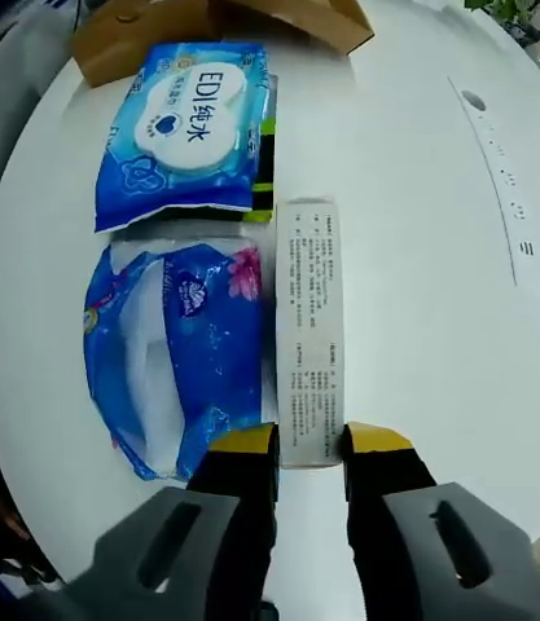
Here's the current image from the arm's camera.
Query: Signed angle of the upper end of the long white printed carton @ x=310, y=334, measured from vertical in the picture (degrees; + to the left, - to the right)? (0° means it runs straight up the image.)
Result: 1
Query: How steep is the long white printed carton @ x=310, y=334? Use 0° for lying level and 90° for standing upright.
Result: 1 degree
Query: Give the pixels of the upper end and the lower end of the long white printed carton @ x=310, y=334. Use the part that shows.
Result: x=308, y=198 and x=312, y=468
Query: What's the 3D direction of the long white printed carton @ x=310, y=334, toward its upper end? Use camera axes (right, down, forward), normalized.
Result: [-0.01, -1.00, 0.06]
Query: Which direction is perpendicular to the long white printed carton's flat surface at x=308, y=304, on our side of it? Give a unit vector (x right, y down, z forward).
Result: [-0.12, -0.03, -0.99]
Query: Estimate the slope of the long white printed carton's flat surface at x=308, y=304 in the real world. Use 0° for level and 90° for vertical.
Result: 8 degrees
